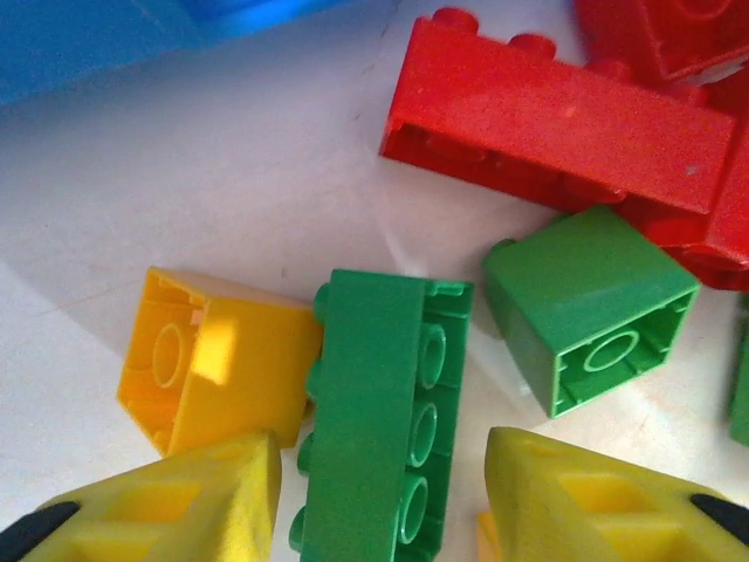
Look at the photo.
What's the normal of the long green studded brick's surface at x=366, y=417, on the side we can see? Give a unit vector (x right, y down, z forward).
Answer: [-0.22, 0.00, -0.98]
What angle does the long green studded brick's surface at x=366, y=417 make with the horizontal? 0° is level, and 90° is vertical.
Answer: 16°
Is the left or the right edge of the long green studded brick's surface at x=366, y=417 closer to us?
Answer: the right edge
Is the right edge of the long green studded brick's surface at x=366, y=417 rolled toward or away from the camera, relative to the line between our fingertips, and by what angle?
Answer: 11° toward the camera
